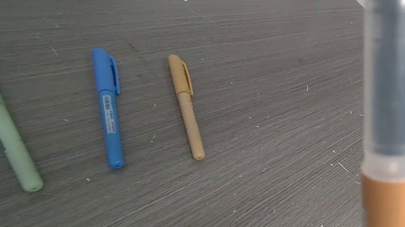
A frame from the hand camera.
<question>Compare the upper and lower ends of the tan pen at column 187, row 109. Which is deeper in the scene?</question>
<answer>The upper end</answer>
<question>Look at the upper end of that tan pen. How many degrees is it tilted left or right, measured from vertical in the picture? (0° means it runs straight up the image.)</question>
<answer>Left by 13°</answer>
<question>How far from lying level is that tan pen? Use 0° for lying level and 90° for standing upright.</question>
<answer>1°</answer>
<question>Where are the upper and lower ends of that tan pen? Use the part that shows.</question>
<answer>column 175, row 54 and column 199, row 160</answer>
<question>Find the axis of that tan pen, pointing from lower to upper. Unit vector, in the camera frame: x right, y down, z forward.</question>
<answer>(-0.15, -0.74, 0.66)</answer>
